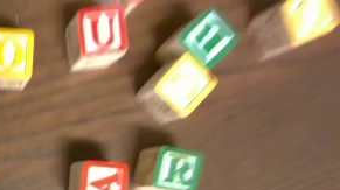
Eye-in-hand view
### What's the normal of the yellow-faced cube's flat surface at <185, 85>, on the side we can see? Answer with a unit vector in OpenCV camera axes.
(0.47, -0.15, -0.87)

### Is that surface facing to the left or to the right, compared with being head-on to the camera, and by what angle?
To the right by 30 degrees

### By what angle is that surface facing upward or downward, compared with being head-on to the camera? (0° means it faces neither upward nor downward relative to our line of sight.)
Upward by 11 degrees

